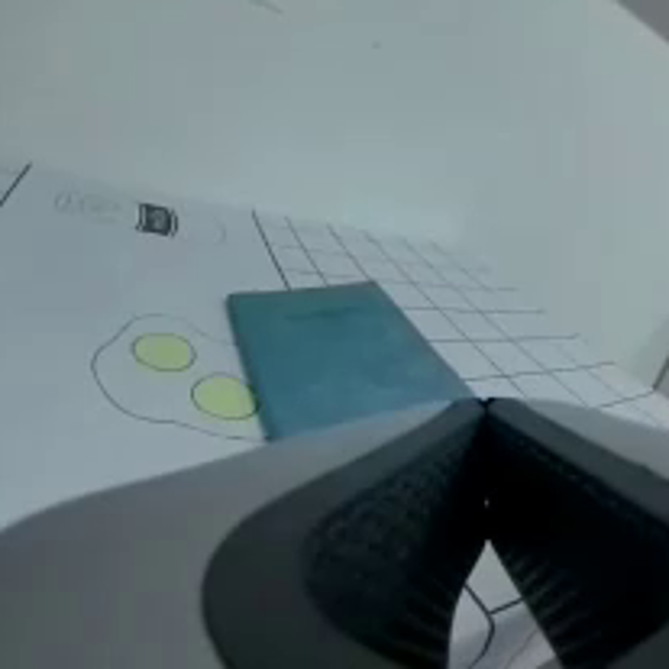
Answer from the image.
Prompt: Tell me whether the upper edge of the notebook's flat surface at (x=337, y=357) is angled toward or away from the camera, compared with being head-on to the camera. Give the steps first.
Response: Normal (right, down, forward): [0.05, -0.83, -0.56]
Result: Away.

